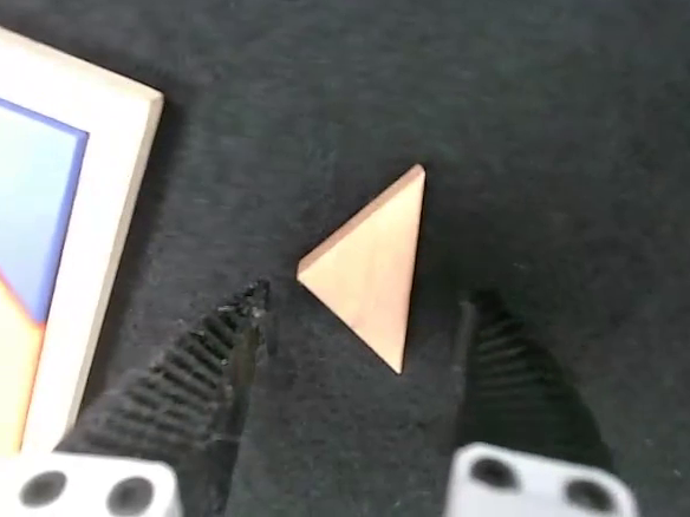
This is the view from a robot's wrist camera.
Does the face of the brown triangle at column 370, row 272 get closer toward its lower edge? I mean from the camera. No
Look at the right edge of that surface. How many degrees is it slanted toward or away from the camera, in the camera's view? 6 degrees away
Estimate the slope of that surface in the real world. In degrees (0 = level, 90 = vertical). 1 degree
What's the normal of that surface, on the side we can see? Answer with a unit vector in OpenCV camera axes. [0.06, 0.44, -0.90]
